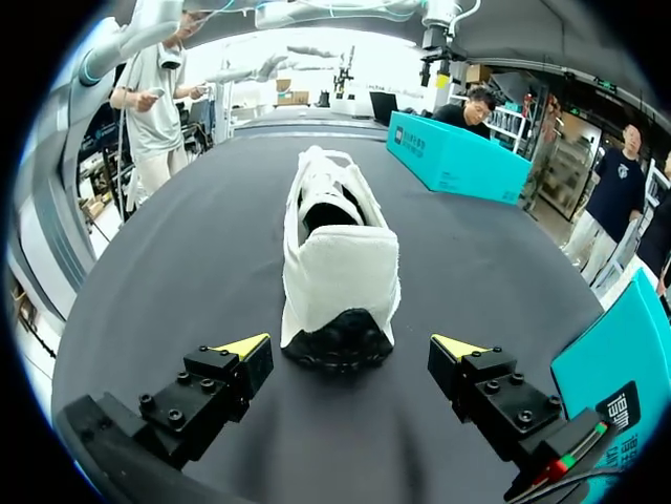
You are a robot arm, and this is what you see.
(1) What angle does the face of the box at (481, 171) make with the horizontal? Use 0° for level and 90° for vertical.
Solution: 89°
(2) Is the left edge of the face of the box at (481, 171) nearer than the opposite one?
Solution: Yep
